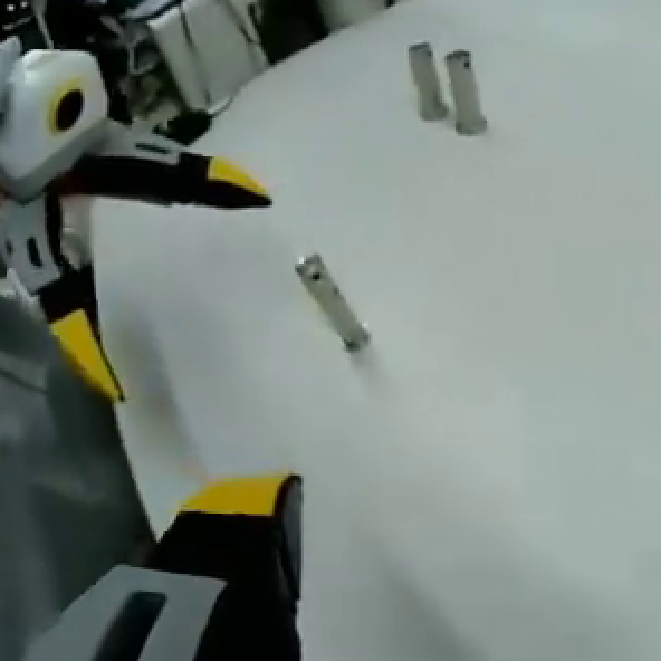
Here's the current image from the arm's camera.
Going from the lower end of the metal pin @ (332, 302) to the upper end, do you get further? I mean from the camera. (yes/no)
No.

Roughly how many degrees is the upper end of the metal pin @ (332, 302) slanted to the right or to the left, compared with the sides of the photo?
33° left.

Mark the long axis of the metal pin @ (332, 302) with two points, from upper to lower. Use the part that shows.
(303, 257) and (362, 347)

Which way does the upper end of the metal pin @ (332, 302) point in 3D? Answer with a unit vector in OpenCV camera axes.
(-0.41, -0.55, -0.73)

